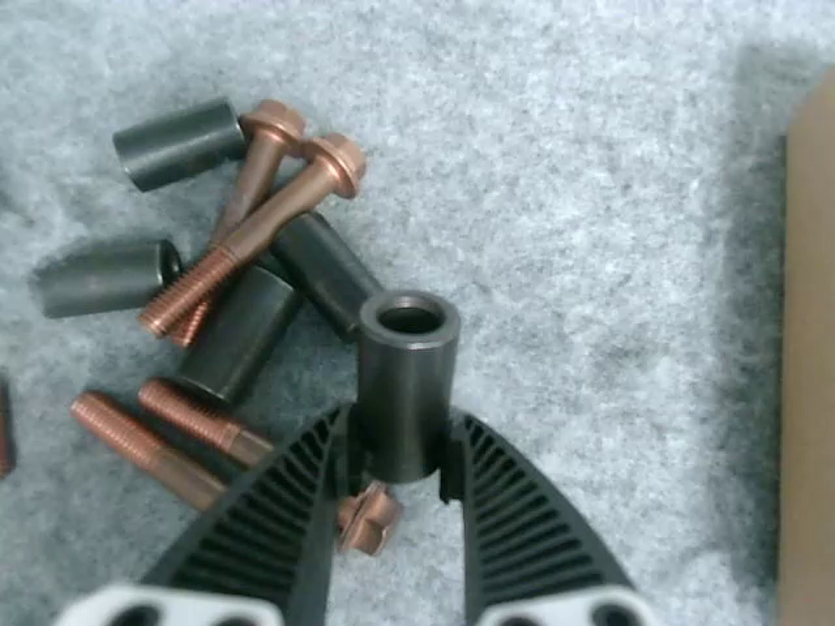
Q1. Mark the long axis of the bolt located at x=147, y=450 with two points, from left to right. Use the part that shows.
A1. x=76, y=398 and x=215, y=500

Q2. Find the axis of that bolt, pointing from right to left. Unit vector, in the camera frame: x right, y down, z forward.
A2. x=-0.84, y=-0.50, z=0.23

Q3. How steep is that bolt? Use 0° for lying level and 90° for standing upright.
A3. 5 degrees

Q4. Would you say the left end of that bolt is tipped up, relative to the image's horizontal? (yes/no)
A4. Yes

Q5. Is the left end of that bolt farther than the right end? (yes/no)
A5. Yes

